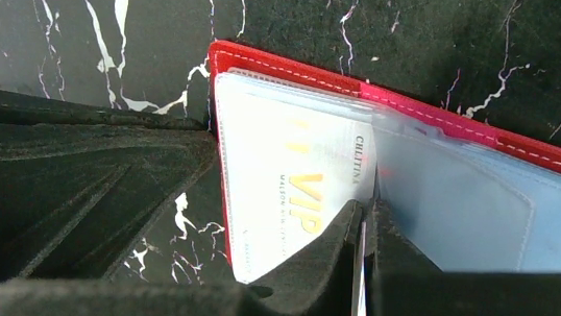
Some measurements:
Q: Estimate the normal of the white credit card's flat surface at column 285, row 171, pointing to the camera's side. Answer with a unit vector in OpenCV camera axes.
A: x=-0.56, y=0.44, z=-0.70
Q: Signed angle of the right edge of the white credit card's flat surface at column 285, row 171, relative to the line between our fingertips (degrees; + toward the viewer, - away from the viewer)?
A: 23
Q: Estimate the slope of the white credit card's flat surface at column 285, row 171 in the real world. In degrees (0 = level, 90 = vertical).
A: 4°
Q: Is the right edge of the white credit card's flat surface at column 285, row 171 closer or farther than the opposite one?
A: closer
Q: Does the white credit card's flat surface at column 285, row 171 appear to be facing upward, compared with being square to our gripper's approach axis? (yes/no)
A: yes
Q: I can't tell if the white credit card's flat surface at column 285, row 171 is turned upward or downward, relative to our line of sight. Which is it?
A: down
